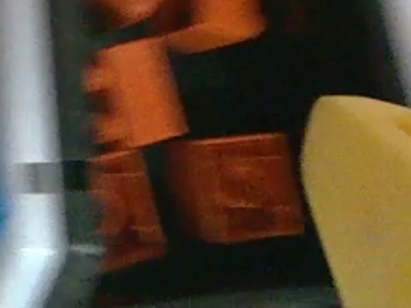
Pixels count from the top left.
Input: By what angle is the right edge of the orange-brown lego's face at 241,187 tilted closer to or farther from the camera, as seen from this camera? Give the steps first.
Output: Normal (right, down, forward): [0.53, -0.02, -0.85]
Result: 34 degrees farther from the camera
